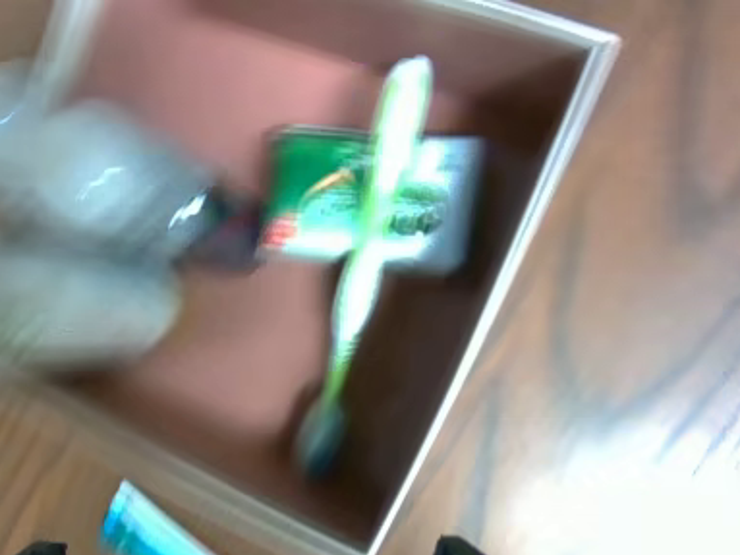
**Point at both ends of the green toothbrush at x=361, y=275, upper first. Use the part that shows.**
x=416, y=55 and x=311, y=475

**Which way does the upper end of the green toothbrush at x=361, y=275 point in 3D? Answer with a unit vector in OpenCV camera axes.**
x=0.23, y=-0.95, z=-0.21

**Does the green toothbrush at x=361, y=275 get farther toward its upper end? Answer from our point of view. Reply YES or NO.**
NO

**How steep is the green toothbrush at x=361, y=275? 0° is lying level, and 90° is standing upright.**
16°.

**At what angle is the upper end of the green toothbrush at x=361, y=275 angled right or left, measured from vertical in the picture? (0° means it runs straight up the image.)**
14° right.

